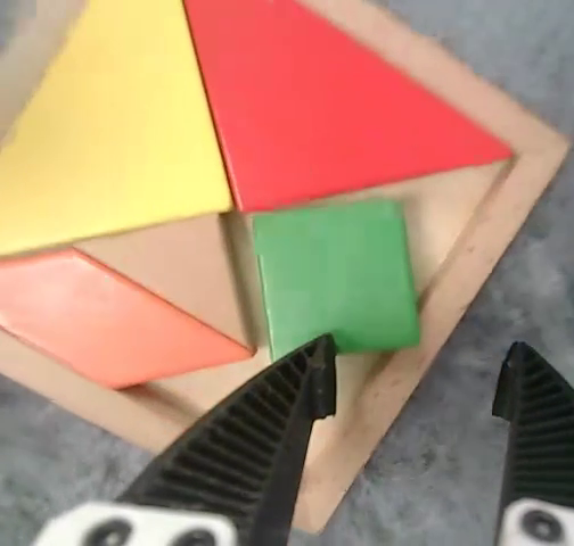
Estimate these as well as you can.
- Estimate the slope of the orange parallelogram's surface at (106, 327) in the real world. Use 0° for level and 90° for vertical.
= 2 degrees
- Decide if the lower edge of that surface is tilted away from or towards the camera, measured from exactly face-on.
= away
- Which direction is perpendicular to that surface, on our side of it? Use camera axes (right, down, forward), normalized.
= (-0.05, 0.16, -0.99)
